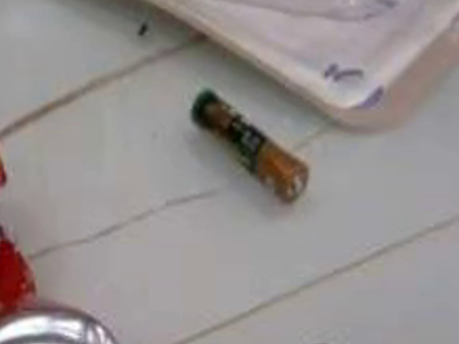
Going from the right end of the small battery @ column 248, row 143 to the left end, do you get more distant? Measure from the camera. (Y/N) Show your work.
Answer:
Ends: left column 196, row 97; right column 303, row 191
Axis, right to left (right, down, forward): [-0.67, -0.51, 0.54]
Result: Y
